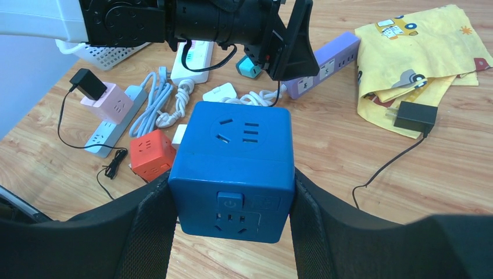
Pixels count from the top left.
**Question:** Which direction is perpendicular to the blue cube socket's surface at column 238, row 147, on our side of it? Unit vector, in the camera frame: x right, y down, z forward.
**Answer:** [0.05, -0.65, -0.75]

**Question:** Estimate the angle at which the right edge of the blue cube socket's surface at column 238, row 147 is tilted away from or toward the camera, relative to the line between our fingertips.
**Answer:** away by 3°

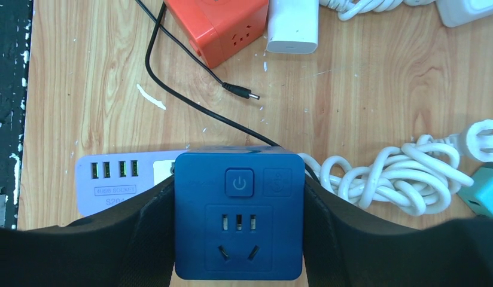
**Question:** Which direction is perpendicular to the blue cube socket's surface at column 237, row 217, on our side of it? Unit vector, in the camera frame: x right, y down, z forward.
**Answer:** [-0.04, -0.02, -1.00]

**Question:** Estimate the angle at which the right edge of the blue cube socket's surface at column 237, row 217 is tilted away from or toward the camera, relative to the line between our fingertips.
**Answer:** toward by 1°

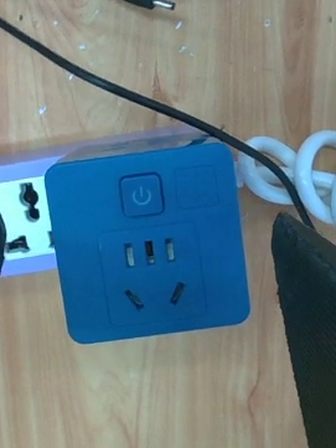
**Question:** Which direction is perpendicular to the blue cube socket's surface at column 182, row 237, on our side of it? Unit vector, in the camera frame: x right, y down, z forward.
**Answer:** [0.02, 0.23, -0.97]

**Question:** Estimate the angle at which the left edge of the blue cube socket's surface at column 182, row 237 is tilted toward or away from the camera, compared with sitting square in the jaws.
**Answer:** toward by 1°

